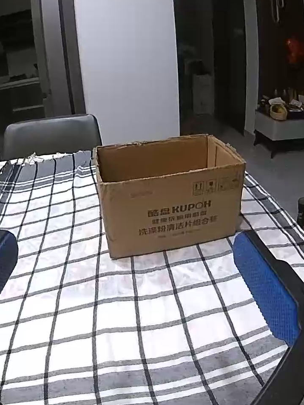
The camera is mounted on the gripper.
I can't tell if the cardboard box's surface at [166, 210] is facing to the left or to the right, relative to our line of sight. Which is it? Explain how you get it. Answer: Normal (right, down, forward): [0.22, 0.56, -0.80]
Result: Right
